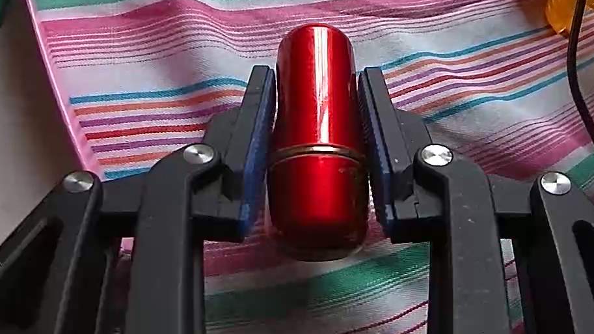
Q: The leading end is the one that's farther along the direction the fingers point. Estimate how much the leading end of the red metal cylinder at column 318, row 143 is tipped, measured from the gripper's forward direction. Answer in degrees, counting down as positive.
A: -29
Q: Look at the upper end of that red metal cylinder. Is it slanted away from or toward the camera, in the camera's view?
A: Away.
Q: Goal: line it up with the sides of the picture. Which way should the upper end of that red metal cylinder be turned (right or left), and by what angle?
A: 0°.
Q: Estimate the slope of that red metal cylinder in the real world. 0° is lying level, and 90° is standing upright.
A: 4°.
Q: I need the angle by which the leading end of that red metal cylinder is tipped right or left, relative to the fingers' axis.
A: 0°.
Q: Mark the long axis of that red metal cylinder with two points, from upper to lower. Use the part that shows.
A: column 317, row 24 and column 319, row 259
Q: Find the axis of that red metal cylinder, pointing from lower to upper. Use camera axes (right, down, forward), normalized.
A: x=0.02, y=-0.95, z=0.30
